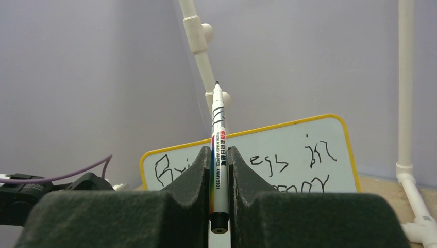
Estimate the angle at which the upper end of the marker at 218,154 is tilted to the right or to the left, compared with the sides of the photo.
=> 1° left.
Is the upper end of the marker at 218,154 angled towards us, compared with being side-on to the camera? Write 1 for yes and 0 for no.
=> 0
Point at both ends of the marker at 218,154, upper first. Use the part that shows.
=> 217,81 and 219,233
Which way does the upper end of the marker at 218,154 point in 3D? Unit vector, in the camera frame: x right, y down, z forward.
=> [-0.01, -0.61, 0.80]
